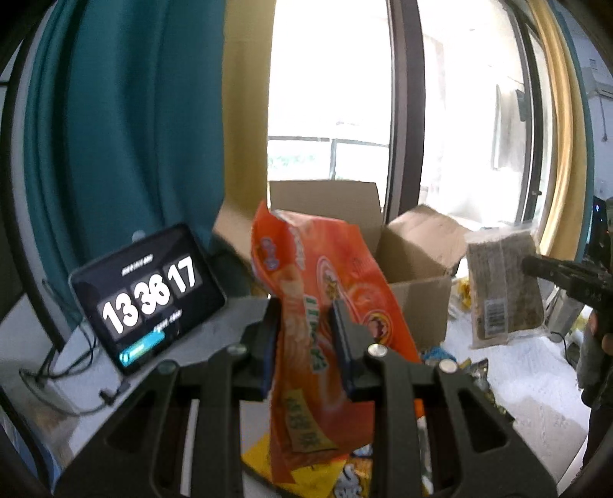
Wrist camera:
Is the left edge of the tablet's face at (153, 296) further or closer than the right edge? Closer.
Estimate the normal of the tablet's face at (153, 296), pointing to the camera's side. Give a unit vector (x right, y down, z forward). x=0.77, y=-0.24, z=-0.59
